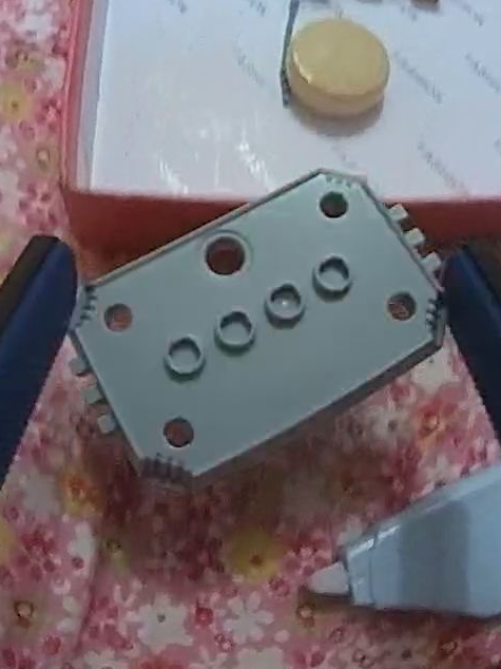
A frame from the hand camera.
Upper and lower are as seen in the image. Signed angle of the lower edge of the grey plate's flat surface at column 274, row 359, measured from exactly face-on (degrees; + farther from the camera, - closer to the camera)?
-6
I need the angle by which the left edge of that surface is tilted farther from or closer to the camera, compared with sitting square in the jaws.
0°
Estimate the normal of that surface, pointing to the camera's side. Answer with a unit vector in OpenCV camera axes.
[0.01, -0.14, -0.99]
